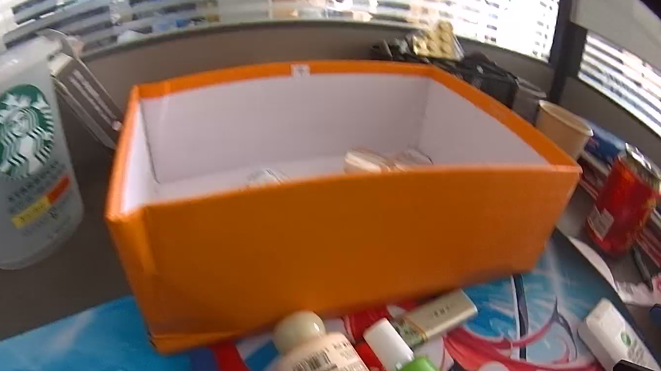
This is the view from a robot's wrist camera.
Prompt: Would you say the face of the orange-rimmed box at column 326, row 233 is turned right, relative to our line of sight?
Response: yes

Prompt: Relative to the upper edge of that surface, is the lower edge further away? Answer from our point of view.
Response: yes

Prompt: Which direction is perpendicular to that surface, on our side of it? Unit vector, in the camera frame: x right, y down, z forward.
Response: x=0.34, y=0.50, z=-0.80

